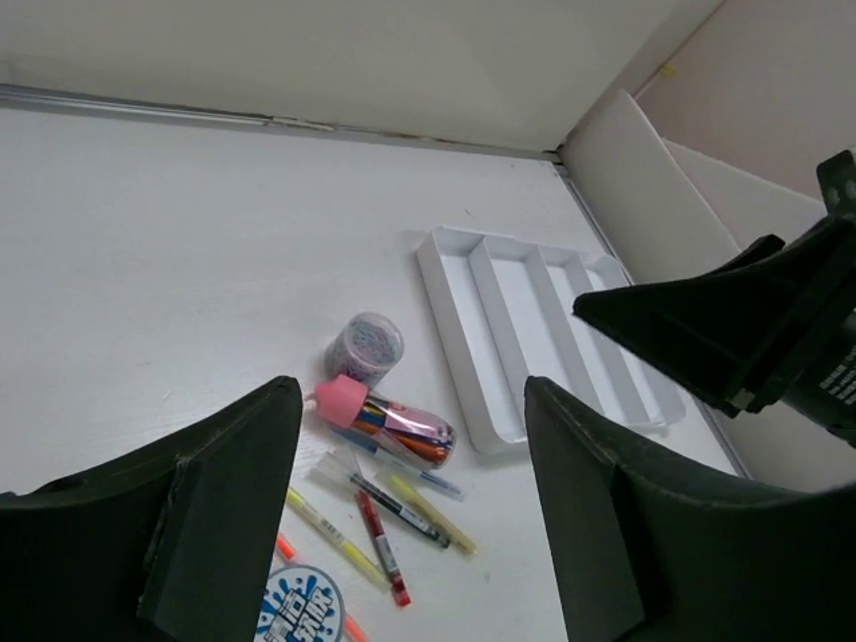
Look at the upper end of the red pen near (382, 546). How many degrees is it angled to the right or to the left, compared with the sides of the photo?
21 degrees left
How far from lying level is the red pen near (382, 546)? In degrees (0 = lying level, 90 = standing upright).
1 degree
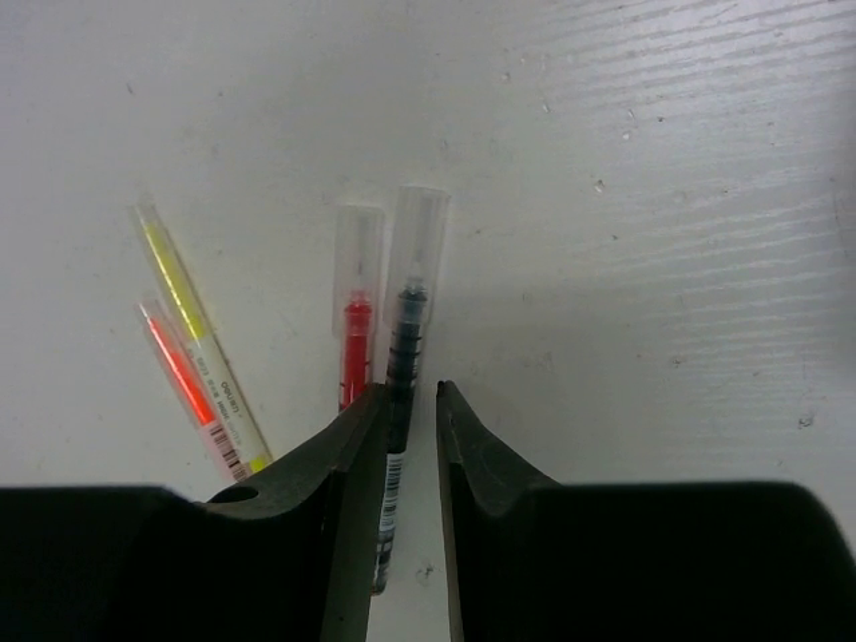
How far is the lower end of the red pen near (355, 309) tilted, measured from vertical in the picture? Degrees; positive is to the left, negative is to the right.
2
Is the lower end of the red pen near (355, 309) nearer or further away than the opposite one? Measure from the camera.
Further away
